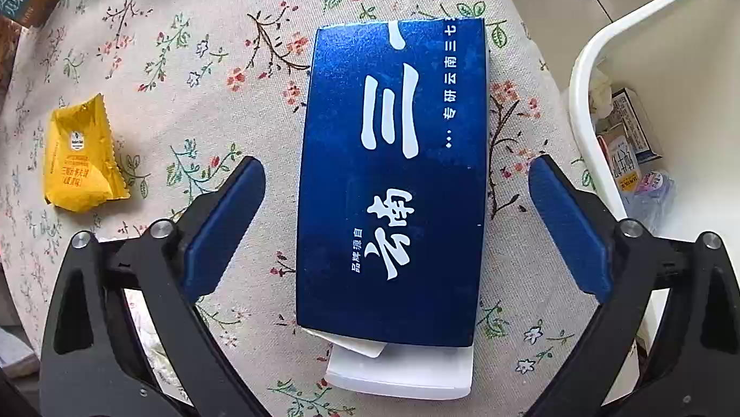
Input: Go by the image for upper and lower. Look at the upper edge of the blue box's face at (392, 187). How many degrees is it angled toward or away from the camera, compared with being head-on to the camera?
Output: Toward by 3°
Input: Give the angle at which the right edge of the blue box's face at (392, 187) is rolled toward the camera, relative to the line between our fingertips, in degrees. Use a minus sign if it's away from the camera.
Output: 8
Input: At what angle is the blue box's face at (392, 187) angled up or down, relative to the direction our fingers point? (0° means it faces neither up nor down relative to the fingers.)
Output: Up by 32°
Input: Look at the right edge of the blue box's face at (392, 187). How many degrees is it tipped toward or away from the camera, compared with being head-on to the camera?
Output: Toward by 9°
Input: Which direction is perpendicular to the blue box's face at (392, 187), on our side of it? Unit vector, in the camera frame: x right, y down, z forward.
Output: [-0.21, 0.11, -0.97]
